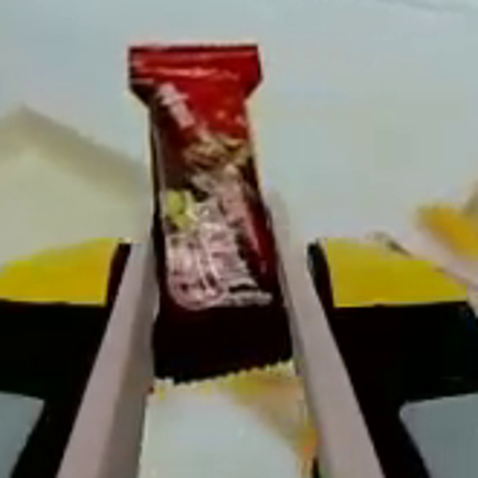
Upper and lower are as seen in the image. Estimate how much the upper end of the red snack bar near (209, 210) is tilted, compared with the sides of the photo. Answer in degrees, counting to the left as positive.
7
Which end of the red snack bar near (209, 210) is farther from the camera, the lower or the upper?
the upper end
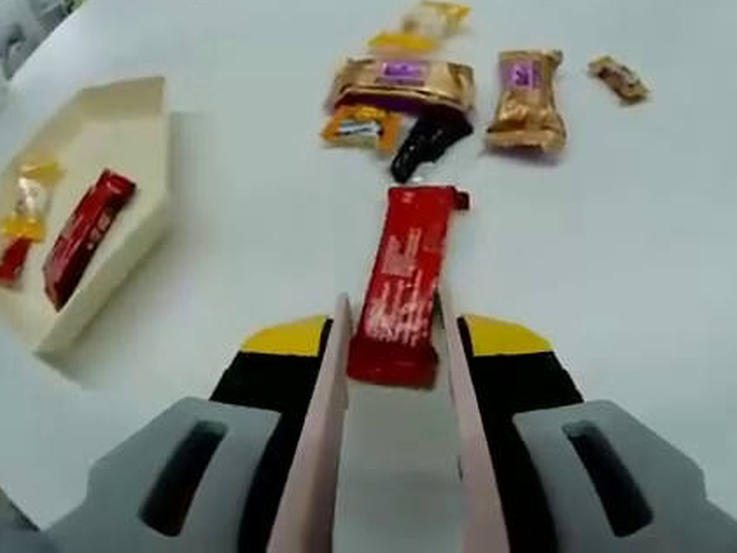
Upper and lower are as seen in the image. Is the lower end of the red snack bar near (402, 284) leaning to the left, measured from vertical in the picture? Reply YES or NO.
YES
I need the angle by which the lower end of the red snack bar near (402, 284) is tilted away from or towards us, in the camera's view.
towards us by 17°
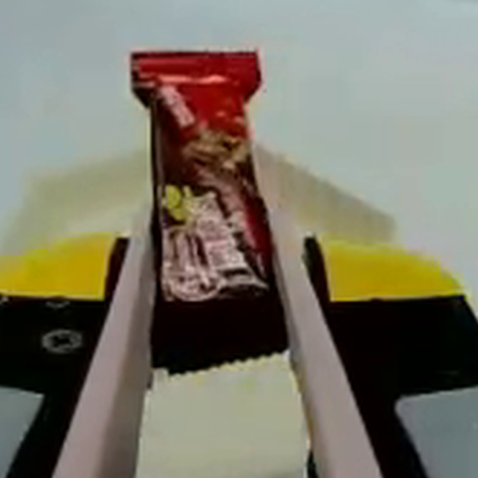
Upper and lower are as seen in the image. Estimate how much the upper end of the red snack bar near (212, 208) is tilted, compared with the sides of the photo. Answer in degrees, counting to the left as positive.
8
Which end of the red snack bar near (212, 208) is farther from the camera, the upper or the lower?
the upper end
